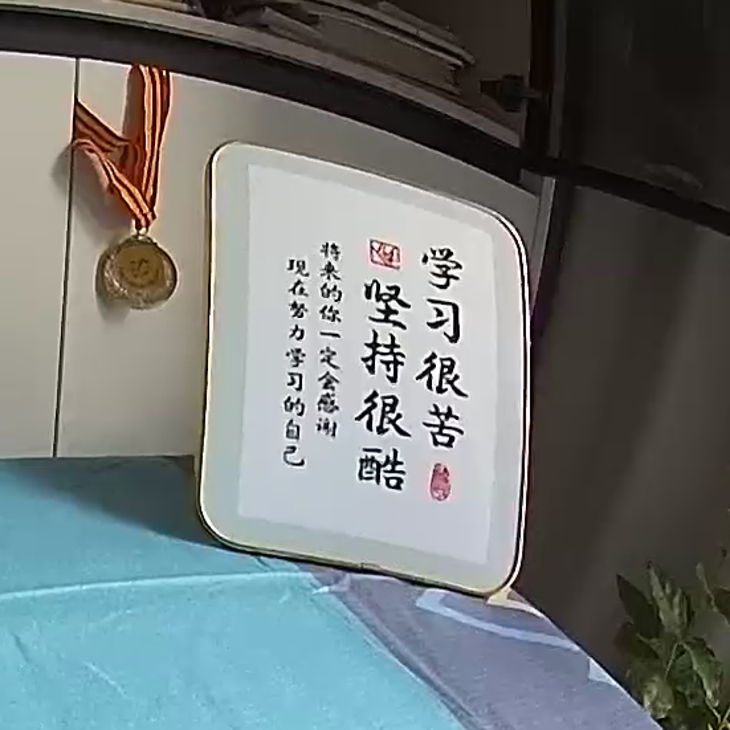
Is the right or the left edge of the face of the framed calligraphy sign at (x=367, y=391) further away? The right edge
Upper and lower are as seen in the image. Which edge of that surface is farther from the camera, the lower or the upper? The upper edge
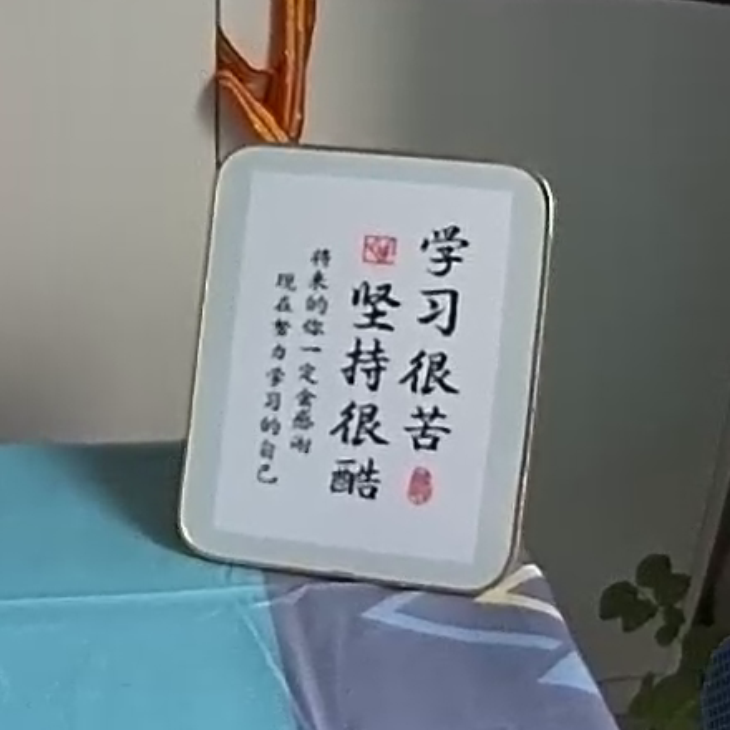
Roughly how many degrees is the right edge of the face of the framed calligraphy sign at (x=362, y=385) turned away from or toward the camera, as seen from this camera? 6 deg toward the camera
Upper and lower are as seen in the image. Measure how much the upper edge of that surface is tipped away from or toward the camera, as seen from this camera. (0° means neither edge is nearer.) 0 deg
